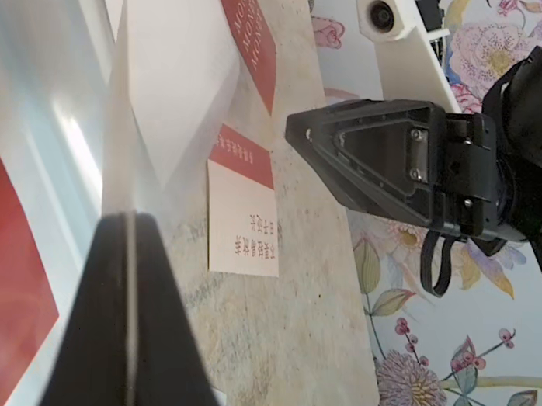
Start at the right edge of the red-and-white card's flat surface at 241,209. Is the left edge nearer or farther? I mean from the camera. nearer
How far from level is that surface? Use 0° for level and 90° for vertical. 0 degrees
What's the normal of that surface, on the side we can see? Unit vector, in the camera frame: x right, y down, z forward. [0.95, -0.07, -0.30]
